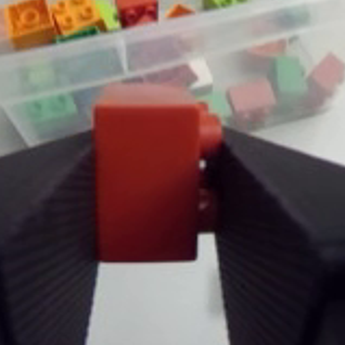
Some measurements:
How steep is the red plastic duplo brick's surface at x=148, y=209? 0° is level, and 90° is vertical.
38 degrees.
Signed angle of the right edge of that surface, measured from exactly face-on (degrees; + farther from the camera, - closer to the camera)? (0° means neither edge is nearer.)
0
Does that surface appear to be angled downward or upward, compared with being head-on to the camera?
Down.
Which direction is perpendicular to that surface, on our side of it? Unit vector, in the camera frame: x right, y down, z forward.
(0.05, 0.26, -0.96)
